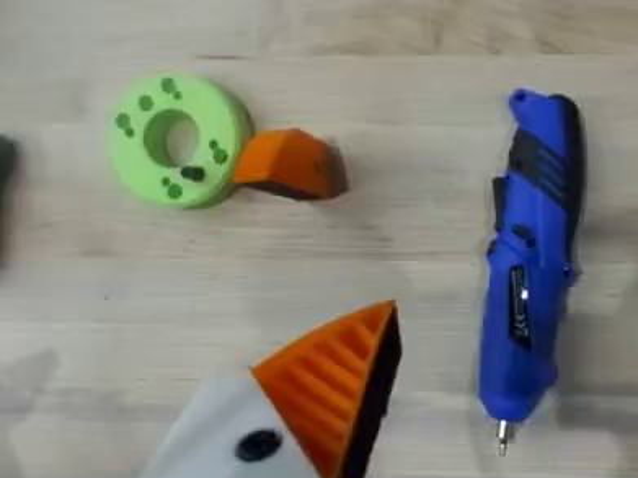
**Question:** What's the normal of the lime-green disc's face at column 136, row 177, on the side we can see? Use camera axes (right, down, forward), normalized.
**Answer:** x=-0.38, y=-0.04, z=-0.93

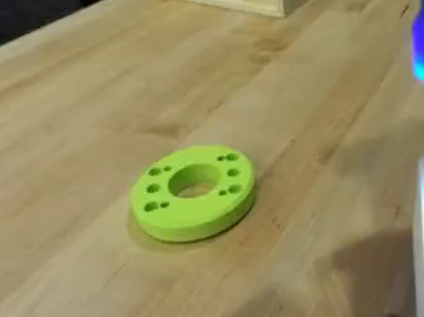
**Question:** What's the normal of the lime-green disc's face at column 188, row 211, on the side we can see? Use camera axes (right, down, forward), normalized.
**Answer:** x=-0.19, y=-0.75, z=-0.64

